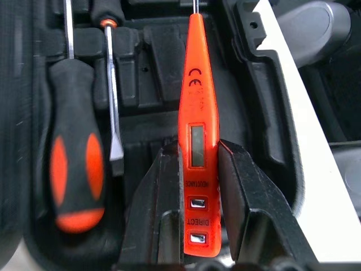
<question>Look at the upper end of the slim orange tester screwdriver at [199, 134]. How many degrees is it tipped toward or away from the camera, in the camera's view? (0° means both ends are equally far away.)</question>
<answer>Away by 8°</answer>
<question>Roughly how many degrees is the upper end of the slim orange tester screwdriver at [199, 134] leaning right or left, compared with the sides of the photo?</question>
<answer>Left by 2°</answer>
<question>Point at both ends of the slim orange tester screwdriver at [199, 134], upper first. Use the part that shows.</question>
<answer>[195, 10] and [203, 257]</answer>
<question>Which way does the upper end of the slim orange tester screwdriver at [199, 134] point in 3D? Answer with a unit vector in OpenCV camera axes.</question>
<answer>x=-0.02, y=-0.99, z=0.10</answer>
